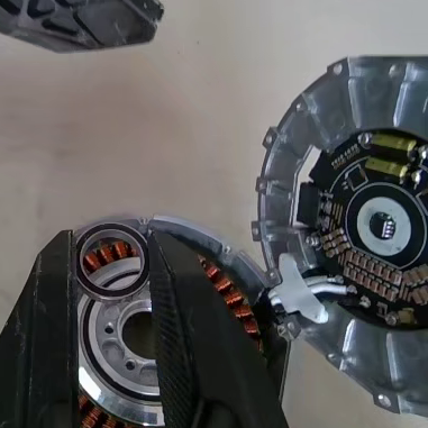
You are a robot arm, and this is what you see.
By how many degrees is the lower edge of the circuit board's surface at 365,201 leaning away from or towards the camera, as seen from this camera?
8° away.
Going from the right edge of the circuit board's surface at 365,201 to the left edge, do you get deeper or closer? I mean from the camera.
Deeper.
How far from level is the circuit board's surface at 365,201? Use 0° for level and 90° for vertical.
79°.
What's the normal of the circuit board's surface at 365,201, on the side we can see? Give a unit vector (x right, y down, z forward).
x=-0.83, y=0.12, z=-0.55
